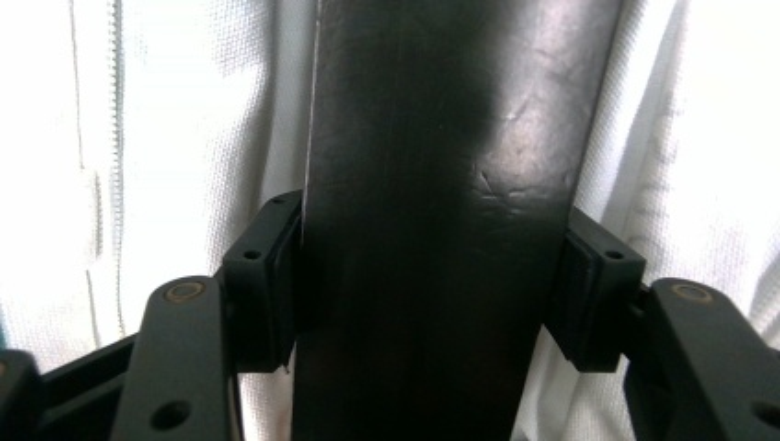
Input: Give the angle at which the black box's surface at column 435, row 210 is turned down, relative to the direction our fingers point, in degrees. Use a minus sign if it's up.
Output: -1
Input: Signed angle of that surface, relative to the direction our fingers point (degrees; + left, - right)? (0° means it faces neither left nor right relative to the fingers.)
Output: 3
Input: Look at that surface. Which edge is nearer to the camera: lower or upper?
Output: Upper.
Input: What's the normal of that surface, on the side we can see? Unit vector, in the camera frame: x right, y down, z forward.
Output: [-0.04, 0.28, -0.96]
